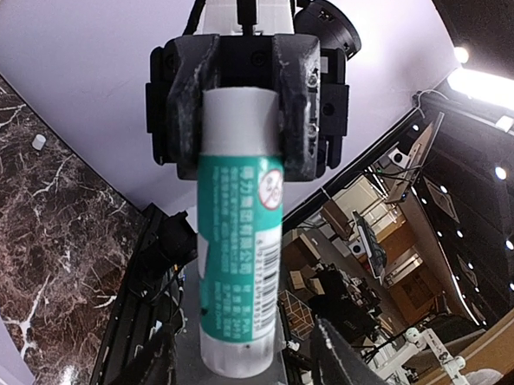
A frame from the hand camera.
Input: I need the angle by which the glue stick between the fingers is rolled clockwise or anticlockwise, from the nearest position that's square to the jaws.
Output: 1° clockwise
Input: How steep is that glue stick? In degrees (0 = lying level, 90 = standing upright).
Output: 41°
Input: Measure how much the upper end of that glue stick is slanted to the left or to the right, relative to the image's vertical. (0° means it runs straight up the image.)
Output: 0°
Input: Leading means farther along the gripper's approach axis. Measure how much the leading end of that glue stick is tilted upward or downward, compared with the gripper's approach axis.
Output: 74° up
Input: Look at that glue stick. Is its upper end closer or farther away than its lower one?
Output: Closer
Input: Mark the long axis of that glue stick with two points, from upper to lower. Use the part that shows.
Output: <239, 87> and <238, 377>
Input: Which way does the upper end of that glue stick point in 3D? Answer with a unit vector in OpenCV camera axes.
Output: [0.01, -0.98, -0.18]
